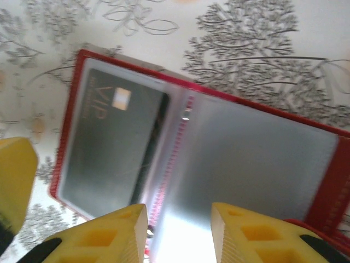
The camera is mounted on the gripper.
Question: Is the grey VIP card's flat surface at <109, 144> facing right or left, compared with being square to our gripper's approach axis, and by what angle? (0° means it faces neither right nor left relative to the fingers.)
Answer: Left by 24 degrees

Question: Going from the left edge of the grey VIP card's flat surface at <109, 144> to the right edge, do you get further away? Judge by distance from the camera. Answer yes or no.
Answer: No

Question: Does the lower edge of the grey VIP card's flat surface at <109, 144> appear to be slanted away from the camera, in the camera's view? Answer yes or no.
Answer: Yes

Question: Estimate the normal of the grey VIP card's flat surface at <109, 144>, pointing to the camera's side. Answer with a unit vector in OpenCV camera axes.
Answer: [-0.38, 0.07, -0.92]

